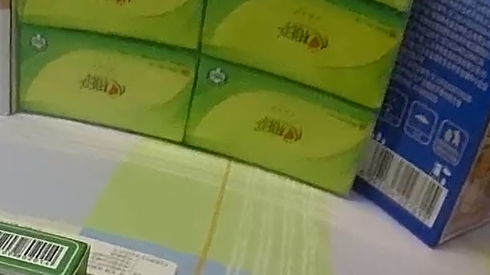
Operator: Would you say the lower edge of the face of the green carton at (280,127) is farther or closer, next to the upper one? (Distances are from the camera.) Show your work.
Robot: Normal (right, down, forward): (-0.06, 0.37, -0.93)
Result: farther
